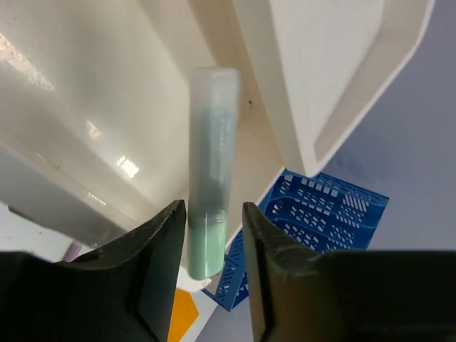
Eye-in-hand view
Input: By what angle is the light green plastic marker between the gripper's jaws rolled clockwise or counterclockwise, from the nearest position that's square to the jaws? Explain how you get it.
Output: Ends: upper (214, 67); lower (206, 279)
Axis, lower to upper (right, down, forward): [0.06, -0.87, -0.49]
Fingers: [0.00, -0.77, 0.64]
Result: 4° CW.
